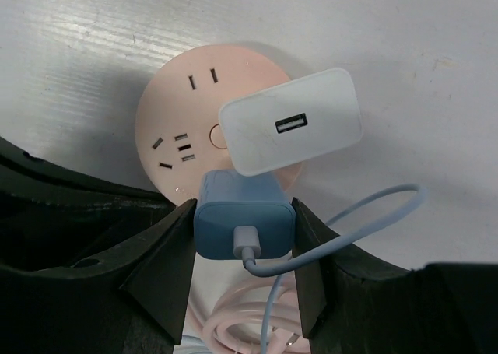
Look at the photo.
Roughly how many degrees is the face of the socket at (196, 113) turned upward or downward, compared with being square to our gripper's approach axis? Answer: 38 degrees up
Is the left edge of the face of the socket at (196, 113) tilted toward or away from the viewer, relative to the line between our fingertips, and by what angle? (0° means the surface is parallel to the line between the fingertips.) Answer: 0 degrees
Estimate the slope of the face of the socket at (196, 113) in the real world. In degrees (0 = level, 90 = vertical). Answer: 2 degrees
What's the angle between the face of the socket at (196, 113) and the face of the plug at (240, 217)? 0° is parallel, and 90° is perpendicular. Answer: 7 degrees
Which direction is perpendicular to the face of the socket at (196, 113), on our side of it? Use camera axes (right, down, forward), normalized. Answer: [-0.04, 0.23, -0.97]
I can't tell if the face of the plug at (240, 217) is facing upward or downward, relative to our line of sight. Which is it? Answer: down
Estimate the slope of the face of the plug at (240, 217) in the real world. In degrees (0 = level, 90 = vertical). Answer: 5 degrees
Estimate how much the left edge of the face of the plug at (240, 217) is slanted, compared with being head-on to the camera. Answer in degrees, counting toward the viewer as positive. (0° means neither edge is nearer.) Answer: 3
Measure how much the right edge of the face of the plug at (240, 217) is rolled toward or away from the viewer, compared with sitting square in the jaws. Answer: 6 degrees away
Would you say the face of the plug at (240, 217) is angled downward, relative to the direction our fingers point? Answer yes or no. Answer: no
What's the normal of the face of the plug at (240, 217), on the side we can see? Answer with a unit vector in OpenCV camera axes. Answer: [0.08, 0.24, -0.97]
